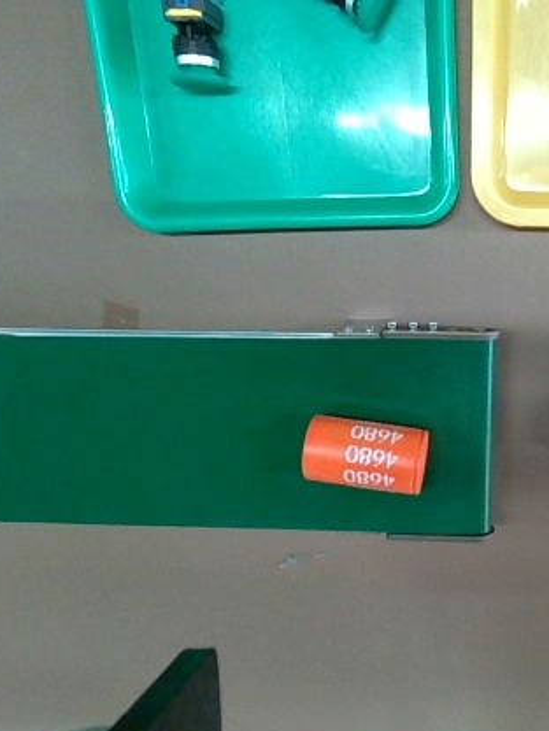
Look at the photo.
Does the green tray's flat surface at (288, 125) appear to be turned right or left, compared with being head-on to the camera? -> left
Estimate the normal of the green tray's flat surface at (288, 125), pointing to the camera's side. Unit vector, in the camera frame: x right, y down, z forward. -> x=-0.30, y=0.21, z=-0.93
